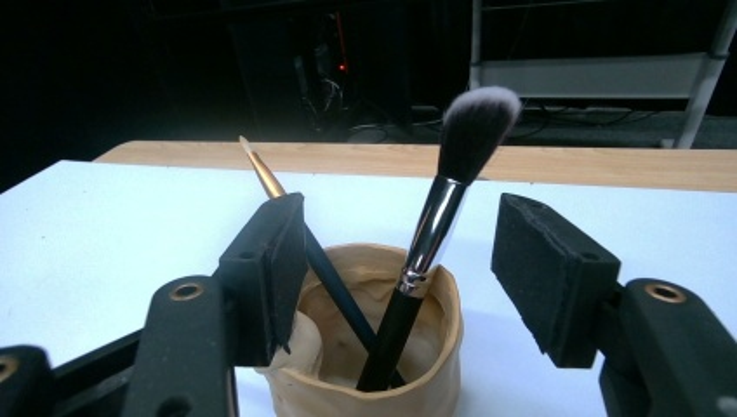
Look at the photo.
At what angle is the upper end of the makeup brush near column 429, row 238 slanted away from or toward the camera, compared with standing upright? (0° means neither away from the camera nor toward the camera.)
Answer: 30 degrees away from the camera
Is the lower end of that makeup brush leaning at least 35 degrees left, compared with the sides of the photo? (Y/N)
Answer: N
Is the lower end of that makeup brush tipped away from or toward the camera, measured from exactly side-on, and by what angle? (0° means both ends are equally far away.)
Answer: 13 degrees away from the camera
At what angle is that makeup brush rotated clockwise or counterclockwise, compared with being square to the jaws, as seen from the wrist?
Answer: 19 degrees clockwise
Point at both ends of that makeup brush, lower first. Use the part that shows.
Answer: column 369, row 394 and column 489, row 83
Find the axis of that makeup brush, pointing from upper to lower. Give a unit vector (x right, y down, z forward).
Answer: (-0.33, 0.93, 0.17)
